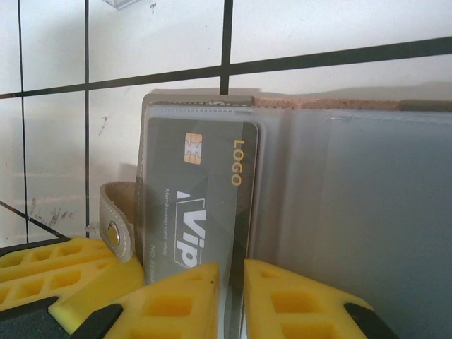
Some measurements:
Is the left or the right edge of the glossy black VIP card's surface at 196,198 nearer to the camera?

the right edge

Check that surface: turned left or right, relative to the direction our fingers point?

left

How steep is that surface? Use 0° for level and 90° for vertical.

1 degree

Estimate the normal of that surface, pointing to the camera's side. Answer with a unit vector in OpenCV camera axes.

x=-0.59, y=0.04, z=-0.80

